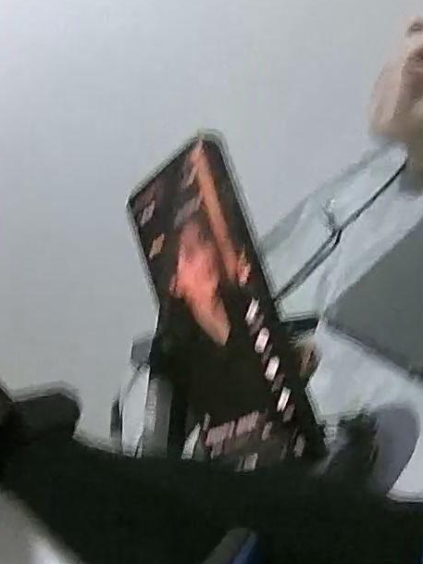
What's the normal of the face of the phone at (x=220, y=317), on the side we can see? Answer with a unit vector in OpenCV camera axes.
(-0.75, 0.07, -0.65)
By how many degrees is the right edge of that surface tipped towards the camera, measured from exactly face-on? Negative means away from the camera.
49
